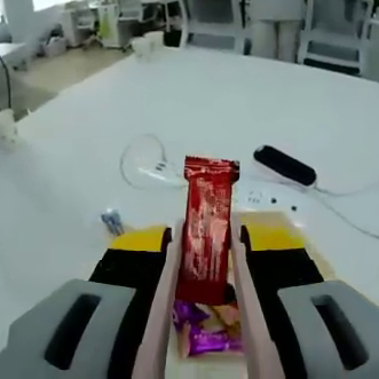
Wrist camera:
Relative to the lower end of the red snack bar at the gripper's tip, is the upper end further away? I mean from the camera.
yes
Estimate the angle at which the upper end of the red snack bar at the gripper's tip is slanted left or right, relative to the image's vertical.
right by 4°
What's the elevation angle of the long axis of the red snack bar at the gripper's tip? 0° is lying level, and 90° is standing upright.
17°
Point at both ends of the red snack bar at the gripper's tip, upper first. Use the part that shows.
211,158 and 202,303
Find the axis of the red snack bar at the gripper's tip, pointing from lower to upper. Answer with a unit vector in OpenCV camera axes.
(0.10, -0.92, 0.37)
